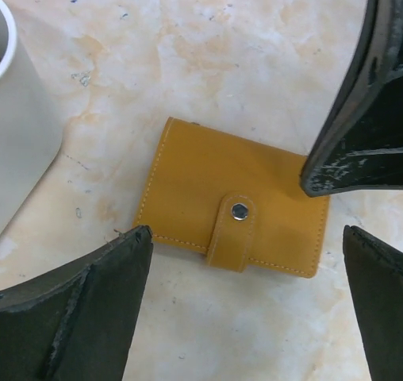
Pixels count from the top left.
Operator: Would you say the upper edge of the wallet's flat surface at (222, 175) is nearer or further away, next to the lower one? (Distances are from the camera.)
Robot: Further away
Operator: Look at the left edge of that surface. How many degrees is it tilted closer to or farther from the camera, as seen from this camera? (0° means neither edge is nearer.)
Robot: Closer by 6°
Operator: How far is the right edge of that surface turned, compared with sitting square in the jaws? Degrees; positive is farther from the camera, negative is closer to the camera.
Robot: 9
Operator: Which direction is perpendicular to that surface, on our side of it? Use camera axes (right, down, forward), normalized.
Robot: (0.03, -0.22, -0.98)
